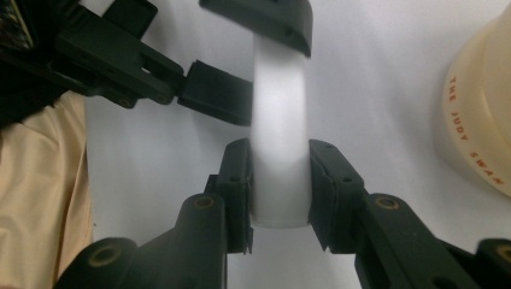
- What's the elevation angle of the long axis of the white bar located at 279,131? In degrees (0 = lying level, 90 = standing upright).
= 5 degrees
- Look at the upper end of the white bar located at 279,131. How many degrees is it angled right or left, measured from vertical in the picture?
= 1 degree left
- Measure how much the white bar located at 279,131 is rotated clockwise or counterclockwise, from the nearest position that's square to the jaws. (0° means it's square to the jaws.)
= 1 degree counterclockwise
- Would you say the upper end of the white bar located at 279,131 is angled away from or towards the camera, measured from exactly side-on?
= Away
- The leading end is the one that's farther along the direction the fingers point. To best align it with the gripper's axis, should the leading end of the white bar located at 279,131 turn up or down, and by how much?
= Turn it 67 degrees down
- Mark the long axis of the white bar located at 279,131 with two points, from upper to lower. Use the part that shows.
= 277,34 and 281,227
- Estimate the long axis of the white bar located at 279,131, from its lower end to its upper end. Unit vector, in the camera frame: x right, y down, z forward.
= (-0.01, -1.00, 0.09)
